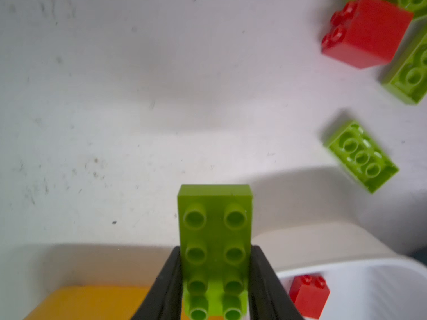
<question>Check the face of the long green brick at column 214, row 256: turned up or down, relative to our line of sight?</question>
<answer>down</answer>
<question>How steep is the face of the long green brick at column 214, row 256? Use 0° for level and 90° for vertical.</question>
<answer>3 deg</answer>
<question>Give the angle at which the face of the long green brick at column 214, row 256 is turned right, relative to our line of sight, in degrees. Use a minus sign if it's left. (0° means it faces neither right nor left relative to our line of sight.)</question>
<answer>-1</answer>
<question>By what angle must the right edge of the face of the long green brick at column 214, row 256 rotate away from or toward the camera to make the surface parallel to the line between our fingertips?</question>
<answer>turn it 1 deg away from the camera</answer>
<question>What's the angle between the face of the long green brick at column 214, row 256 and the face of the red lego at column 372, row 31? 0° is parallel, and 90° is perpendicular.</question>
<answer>3 deg</answer>
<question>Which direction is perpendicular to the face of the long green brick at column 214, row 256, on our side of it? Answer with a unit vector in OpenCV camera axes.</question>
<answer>x=-0.02, y=0.26, z=-0.96</answer>
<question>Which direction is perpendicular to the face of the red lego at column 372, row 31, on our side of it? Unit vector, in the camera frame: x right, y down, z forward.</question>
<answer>x=-0.06, y=0.25, z=-0.97</answer>
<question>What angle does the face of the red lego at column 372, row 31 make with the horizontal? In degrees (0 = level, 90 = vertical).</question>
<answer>2 deg</answer>
